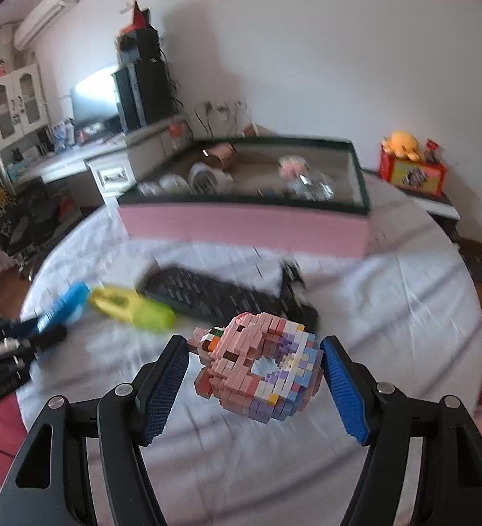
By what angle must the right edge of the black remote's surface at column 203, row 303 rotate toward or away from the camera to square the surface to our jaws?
turn it 3 degrees away from the camera
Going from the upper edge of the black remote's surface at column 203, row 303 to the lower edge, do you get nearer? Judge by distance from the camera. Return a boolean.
true
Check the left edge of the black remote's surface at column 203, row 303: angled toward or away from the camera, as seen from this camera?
away from the camera
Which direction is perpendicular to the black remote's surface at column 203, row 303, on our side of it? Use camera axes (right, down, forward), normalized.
x=-0.08, y=-0.77, z=-0.64
